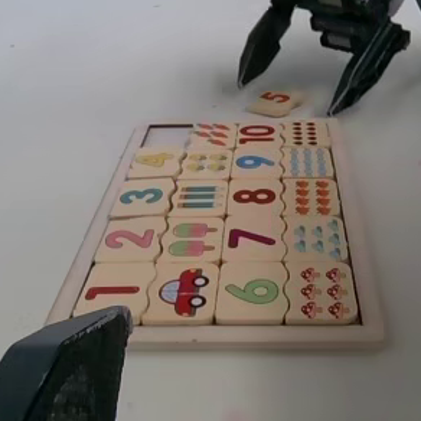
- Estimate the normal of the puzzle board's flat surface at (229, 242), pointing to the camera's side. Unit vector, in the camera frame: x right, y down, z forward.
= (-0.05, -0.84, -0.53)
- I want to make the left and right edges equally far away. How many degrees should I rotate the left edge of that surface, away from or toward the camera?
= turn it toward the camera by 3 degrees
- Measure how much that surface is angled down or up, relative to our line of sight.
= up by 54 degrees
